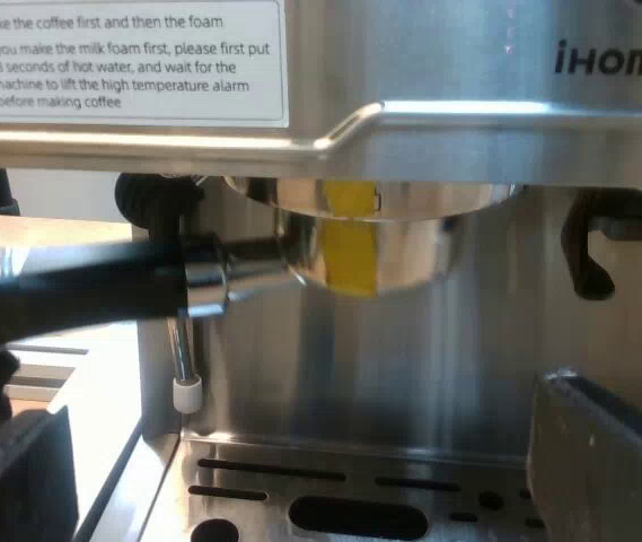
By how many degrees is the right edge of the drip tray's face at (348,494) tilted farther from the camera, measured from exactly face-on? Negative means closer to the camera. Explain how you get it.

Normal (right, down, forward): (0.01, -0.88, -0.48)
Result: 3

